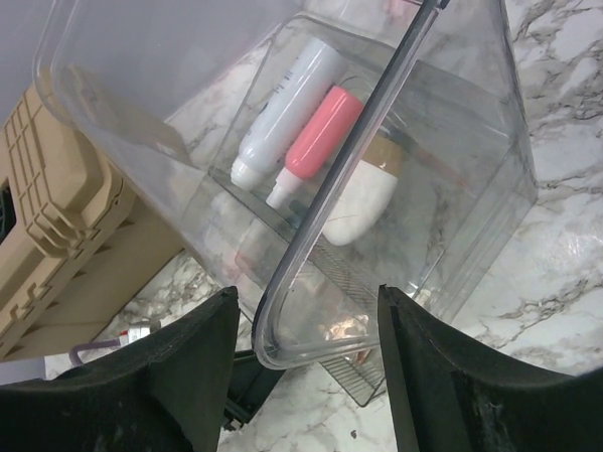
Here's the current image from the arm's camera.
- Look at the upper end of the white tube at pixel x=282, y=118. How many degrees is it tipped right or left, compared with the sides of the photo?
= right by 34 degrees
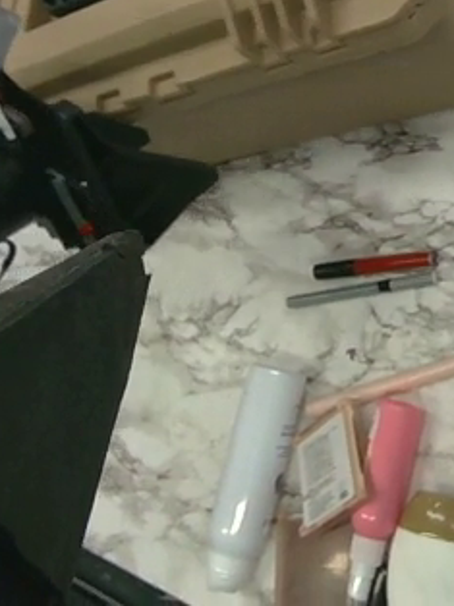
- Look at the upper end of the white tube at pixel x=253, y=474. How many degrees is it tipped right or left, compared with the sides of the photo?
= right by 13 degrees
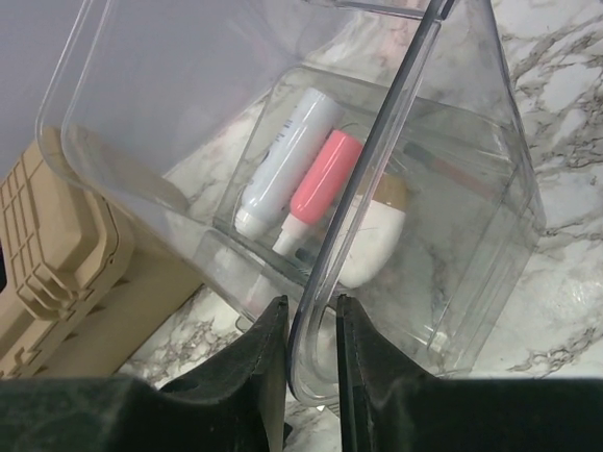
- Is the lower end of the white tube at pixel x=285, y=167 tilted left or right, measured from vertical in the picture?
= left
